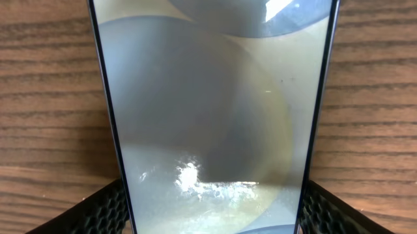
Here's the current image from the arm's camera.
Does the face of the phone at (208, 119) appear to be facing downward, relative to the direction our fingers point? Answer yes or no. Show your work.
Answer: Normal (right, down, forward): [-0.02, 0.30, -0.95]
Fingers: [0.01, -0.44, 0.90]
Result: no
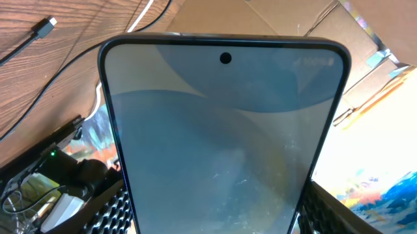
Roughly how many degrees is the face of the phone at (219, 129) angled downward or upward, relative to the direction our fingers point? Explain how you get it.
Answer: Normal (right, down, forward): [0.00, 0.47, -0.88]
Fingers: [0.01, -0.44, 0.90]
Result: 2° downward
